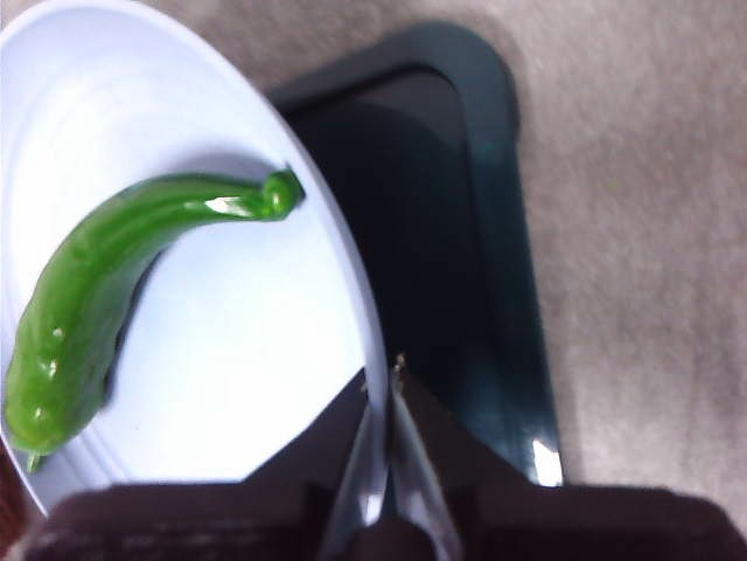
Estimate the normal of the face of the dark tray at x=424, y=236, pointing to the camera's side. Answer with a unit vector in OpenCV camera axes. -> [-0.53, 0.06, -0.85]
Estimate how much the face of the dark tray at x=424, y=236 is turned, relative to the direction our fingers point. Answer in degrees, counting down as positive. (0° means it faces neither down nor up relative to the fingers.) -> -17
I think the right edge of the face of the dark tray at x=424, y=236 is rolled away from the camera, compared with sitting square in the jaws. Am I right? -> nope
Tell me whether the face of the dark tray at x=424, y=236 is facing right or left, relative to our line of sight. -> left
